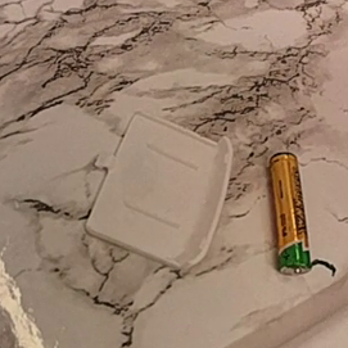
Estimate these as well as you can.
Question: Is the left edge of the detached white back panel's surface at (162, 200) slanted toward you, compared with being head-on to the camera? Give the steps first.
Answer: Normal (right, down, forward): (0.29, -0.49, -0.82)
Result: Yes.

